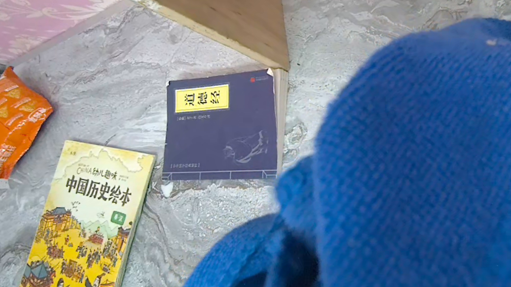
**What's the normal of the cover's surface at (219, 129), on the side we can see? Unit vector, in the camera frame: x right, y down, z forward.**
x=-0.62, y=-0.08, z=-0.78

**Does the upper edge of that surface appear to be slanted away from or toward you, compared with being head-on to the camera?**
away from me

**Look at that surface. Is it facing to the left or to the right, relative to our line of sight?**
to the left

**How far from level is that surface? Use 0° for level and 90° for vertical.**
4°

